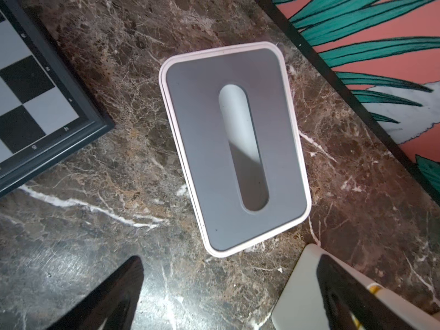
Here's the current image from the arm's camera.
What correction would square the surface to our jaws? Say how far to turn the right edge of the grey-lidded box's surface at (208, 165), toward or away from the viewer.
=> Turn it toward the viewer by 16°
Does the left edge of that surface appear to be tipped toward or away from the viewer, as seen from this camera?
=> Toward the viewer
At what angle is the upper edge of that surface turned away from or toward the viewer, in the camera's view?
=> Toward the viewer by 4°
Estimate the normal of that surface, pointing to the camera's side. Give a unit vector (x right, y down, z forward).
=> x=0.23, y=0.07, z=-0.97
